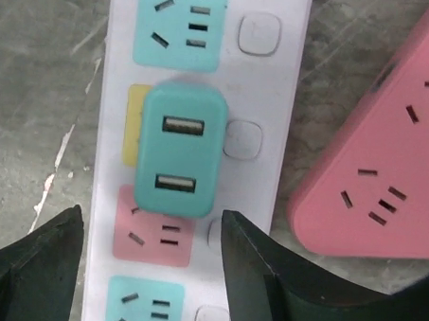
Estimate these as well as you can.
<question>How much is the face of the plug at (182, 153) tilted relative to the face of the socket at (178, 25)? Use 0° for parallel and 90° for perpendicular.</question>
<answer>0°</answer>
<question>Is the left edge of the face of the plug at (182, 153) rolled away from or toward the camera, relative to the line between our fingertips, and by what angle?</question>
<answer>away by 3°</answer>
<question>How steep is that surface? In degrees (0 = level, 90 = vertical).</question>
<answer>0°</answer>
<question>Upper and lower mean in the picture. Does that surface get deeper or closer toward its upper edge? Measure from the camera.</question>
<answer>closer</answer>
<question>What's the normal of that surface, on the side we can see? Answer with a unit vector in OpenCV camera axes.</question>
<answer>[0.05, 0.18, -0.98]</answer>
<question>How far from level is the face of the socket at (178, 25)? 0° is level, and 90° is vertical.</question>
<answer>0°</answer>
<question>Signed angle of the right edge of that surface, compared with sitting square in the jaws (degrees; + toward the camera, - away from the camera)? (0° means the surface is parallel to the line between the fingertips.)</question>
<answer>3</answer>
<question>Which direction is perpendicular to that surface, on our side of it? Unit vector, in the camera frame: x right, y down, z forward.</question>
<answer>[0.05, 0.18, -0.98]</answer>
